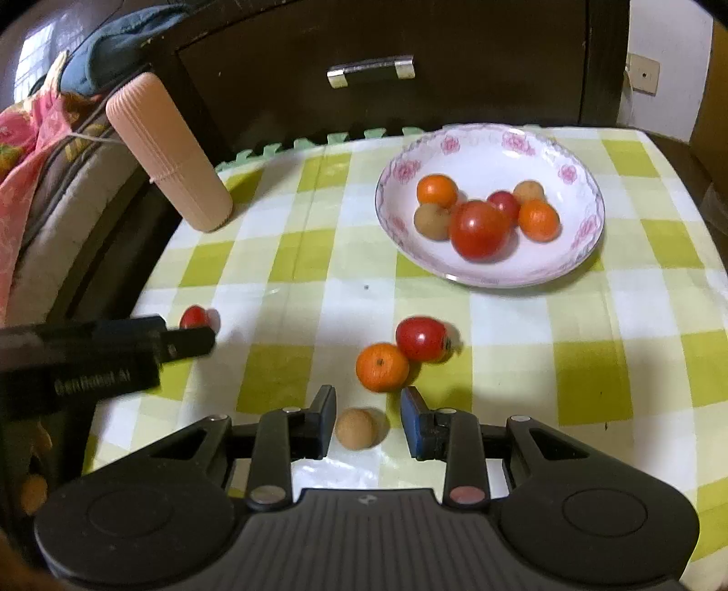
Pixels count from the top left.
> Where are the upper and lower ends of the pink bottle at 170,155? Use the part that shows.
125,85 and 220,225
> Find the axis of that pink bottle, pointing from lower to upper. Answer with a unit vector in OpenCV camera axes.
[-0.19, -0.51, -0.84]
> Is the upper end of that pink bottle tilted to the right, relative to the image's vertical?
Nope
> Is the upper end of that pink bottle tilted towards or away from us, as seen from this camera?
Towards
